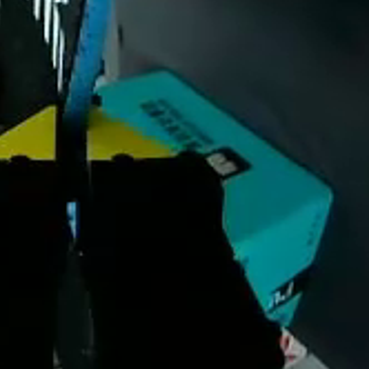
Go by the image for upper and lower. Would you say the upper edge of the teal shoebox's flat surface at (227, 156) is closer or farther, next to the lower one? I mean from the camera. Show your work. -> Normal (right, down, forward): x=0.02, y=-0.75, z=-0.66
Result: farther
